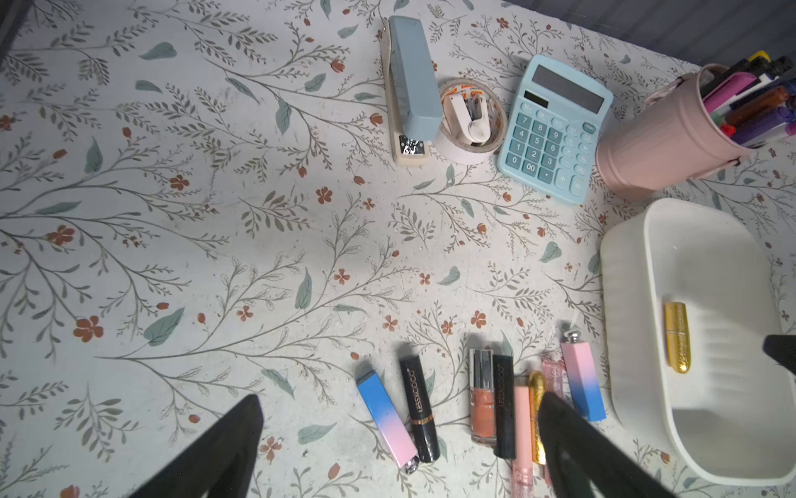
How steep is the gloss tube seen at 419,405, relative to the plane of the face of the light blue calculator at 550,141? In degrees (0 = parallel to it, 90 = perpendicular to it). 5°.
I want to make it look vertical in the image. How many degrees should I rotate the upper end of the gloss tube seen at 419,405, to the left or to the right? Turn it right by 12°.
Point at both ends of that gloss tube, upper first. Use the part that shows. 409,356 and 431,462
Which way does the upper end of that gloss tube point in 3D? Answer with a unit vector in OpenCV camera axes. x=-0.22, y=-0.96, z=0.18
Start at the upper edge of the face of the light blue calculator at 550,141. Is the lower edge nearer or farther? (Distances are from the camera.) Nearer.
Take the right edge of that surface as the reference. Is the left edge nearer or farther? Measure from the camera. Nearer.
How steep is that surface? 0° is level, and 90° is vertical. 7°.
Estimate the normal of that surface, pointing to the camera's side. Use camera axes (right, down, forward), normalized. x=0.18, y=-0.13, z=-0.98
